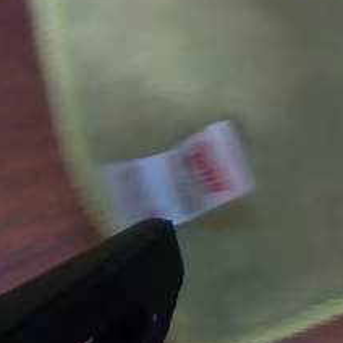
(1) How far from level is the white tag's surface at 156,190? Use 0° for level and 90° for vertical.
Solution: 3°
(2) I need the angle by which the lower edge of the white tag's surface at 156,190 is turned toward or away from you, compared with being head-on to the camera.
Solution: 5° toward
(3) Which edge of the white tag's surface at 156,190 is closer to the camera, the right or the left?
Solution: right
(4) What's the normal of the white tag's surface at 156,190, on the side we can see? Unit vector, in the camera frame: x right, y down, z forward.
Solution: x=-0.16, y=-0.12, z=-0.98
